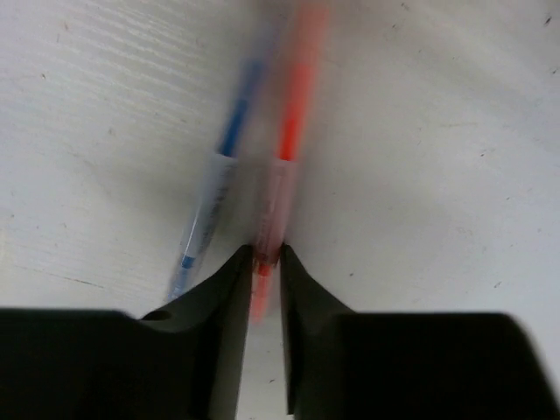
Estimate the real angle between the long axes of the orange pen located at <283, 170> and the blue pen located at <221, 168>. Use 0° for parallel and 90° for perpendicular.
12 degrees
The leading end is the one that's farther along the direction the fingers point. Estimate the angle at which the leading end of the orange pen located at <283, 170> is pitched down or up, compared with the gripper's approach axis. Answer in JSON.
{"direction": "up", "degrees": 75}
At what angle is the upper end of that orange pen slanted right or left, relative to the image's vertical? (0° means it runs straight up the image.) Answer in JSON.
{"direction": "right", "degrees": 12}
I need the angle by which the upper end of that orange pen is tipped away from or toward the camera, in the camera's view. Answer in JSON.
{"direction": "toward", "degrees": 35}
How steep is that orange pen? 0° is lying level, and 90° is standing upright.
0 degrees
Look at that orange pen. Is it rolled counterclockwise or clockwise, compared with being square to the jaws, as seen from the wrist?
clockwise
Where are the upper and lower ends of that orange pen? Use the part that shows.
<317, 4> and <253, 320>
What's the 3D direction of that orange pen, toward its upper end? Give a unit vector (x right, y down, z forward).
[0.17, -0.80, -0.57]
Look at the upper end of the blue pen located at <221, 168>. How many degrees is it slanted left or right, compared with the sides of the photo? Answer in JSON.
{"direction": "right", "degrees": 19}
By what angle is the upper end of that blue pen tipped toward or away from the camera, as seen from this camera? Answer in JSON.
{"direction": "toward", "degrees": 35}
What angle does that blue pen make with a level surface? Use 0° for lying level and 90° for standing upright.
0 degrees
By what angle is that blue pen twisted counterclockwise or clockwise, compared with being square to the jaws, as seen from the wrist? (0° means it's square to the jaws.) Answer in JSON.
{"direction": "clockwise", "degrees": 22}
